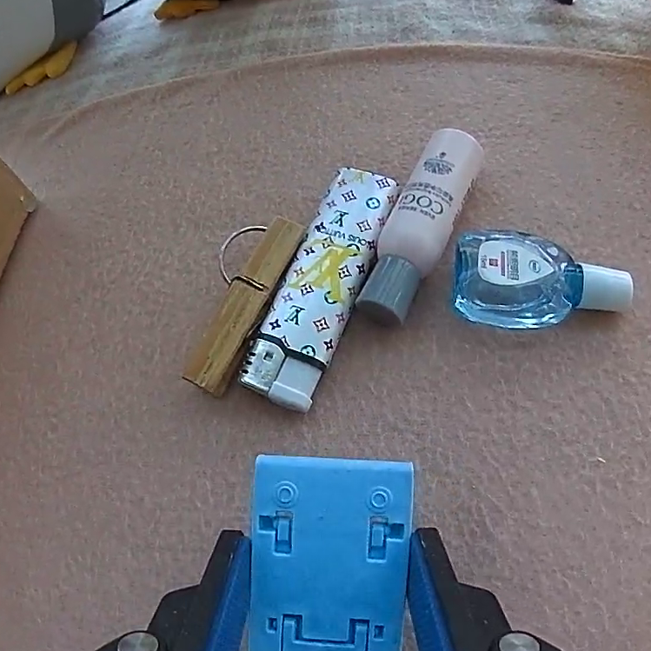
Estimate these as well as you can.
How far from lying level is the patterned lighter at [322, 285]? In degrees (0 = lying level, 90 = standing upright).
5°
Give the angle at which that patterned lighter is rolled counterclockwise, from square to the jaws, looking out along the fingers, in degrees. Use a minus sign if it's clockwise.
-24
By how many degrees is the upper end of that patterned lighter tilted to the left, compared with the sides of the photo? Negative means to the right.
-24
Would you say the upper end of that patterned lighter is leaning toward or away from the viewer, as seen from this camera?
Away
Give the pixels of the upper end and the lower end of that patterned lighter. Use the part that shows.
[374, 171] and [272, 401]
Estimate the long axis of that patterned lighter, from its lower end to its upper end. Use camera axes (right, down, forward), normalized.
[0.37, -0.88, 0.29]
